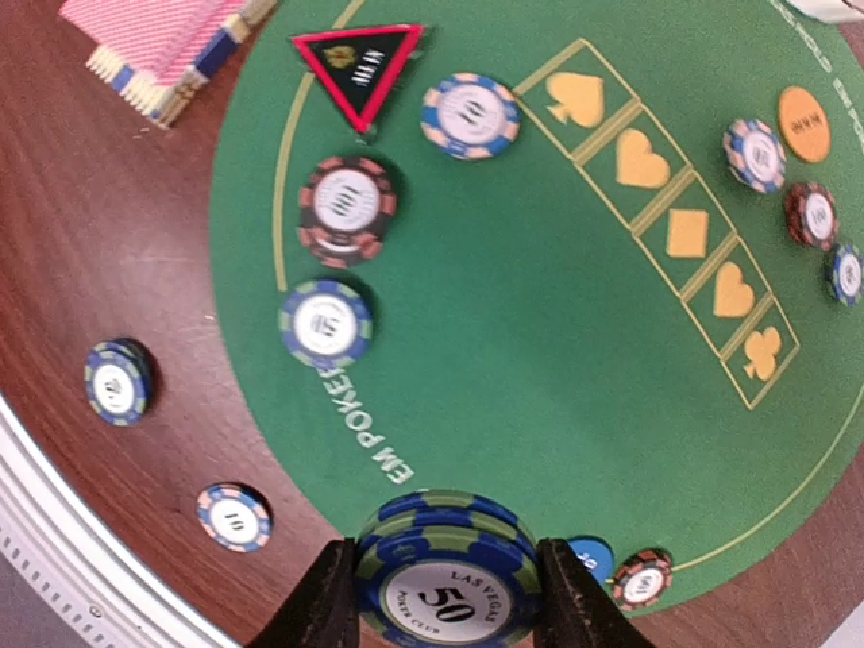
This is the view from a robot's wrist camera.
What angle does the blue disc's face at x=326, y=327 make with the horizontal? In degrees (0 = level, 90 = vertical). 0°.
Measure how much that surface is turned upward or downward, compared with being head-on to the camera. 8° downward.
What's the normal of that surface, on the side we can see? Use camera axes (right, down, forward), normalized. x=0.05, y=0.13, z=-0.99
